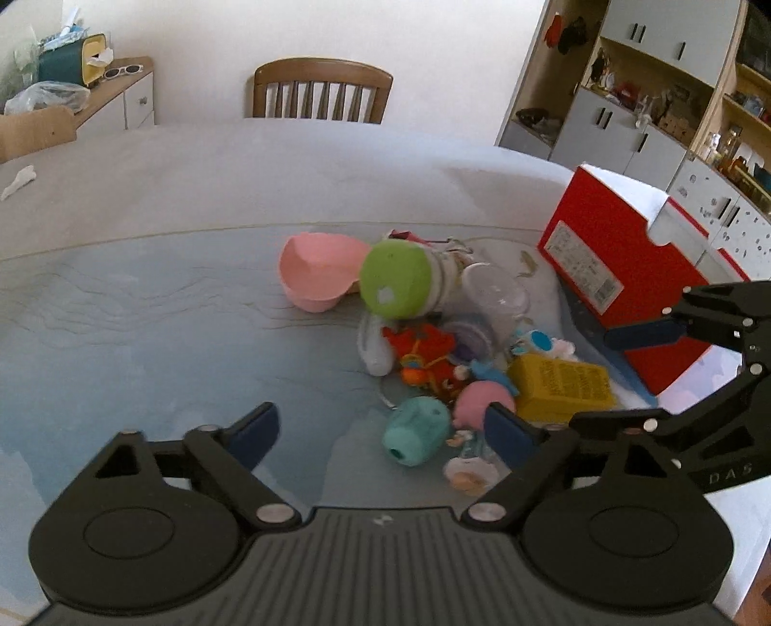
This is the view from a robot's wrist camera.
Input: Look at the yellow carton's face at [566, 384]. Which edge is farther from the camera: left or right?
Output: right
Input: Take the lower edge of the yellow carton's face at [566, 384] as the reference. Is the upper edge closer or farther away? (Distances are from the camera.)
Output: farther away
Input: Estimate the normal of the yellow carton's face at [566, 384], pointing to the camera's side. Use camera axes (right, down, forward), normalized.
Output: x=0.21, y=-0.60, z=-0.77
